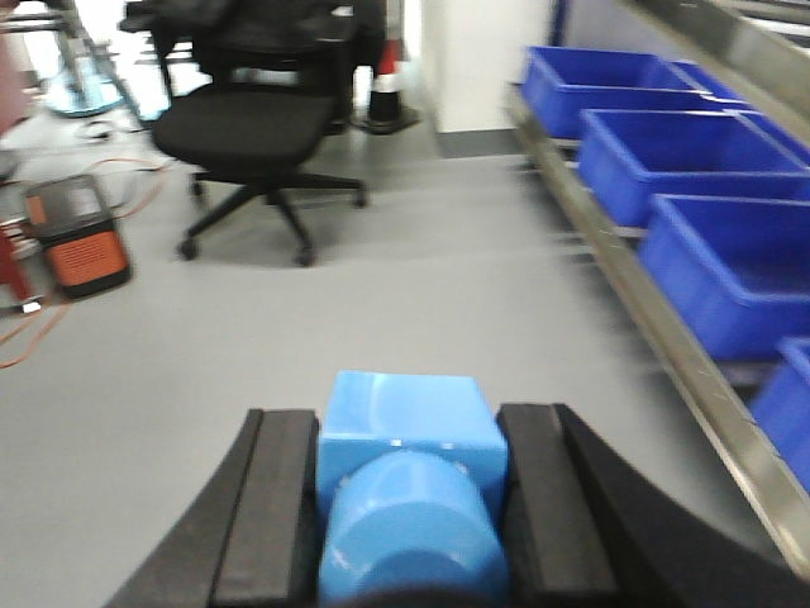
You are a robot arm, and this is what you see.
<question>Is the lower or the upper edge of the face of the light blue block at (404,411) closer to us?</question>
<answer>The lower edge.</answer>
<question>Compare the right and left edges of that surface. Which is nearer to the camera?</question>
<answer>The left edge.</answer>
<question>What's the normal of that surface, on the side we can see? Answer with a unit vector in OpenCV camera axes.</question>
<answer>[0.11, -0.90, -0.42]</answer>
